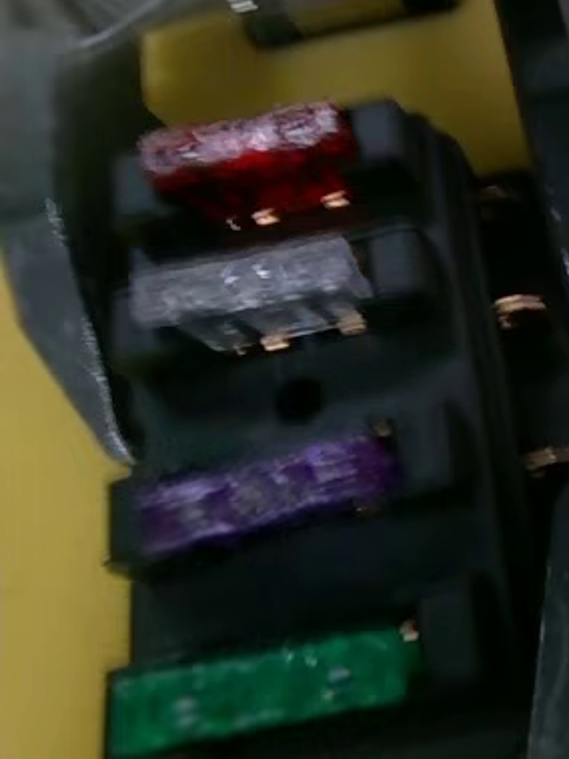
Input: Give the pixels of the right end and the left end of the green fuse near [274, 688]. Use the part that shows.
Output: [417, 661] and [107, 721]
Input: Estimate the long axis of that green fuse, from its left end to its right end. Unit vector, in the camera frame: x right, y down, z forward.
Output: (0.90, -0.16, -0.40)
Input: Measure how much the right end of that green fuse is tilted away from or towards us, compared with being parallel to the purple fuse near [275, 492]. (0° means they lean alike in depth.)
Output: 4 deg away
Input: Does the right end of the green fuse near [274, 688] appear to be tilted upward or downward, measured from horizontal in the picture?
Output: up
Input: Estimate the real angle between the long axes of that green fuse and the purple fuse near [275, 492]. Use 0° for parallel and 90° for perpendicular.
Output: 6 deg
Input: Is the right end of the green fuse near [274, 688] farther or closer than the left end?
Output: closer
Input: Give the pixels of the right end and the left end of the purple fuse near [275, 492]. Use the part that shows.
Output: [395, 458] and [138, 530]
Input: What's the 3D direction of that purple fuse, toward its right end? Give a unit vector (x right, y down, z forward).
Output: (0.86, -0.25, -0.44)
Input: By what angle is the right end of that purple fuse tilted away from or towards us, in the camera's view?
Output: 29 deg towards
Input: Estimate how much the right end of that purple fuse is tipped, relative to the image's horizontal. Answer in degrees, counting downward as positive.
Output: -16
